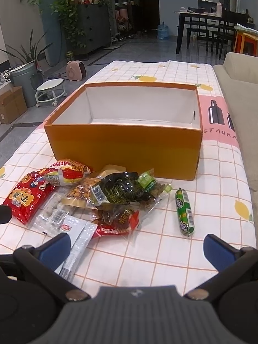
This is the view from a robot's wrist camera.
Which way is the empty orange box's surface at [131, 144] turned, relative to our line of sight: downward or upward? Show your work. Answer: Normal (right, down, forward): (-0.21, 0.69, -0.70)
Result: down
